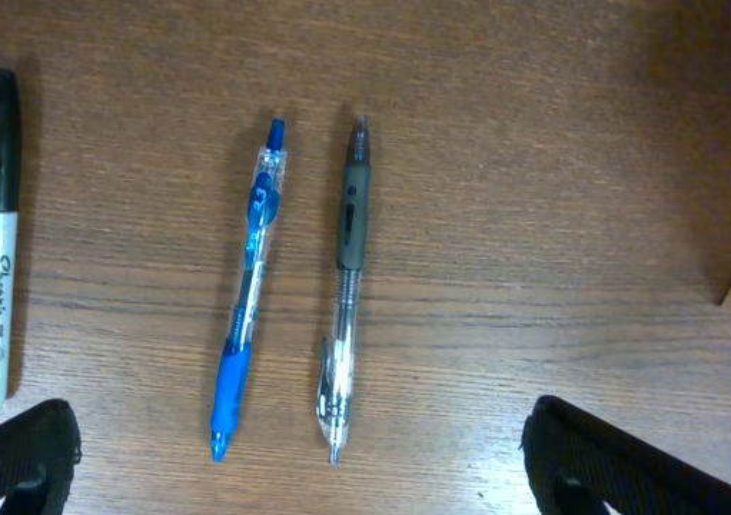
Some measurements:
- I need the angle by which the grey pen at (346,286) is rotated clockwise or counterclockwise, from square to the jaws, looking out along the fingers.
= Clockwise by 4°
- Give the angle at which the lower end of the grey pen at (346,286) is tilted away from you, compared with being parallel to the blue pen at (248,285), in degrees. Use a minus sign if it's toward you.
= 2
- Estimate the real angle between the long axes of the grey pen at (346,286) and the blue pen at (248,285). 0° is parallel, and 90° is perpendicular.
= 7°
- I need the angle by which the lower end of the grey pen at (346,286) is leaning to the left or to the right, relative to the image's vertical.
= To the left by 6°
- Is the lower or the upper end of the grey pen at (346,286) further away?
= The lower end
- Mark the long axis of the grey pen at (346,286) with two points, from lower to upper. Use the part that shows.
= (328,462) and (363,116)
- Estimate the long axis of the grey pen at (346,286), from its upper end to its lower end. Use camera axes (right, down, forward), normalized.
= (-0.11, 0.97, 0.23)
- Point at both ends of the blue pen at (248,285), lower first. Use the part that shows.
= (217,461) and (279,119)
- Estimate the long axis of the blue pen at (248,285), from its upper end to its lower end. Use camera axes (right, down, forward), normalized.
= (-0.23, 0.96, 0.19)
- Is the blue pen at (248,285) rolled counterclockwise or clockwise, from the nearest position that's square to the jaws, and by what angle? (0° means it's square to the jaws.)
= Clockwise by 11°
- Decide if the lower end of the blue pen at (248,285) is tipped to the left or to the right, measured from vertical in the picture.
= To the left
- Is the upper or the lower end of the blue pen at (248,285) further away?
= The lower end
